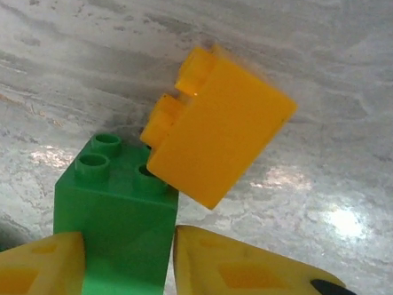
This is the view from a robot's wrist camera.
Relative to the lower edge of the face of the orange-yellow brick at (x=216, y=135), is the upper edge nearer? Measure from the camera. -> yes
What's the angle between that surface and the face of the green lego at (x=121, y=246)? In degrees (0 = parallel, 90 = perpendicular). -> 6°
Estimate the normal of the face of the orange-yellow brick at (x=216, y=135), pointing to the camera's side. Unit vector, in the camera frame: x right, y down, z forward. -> (-0.05, 0.34, -0.94)
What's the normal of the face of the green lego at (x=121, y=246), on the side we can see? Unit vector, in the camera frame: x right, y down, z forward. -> (0.03, 0.40, -0.92)
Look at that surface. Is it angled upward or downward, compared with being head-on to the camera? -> down
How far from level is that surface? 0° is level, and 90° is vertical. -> 2°
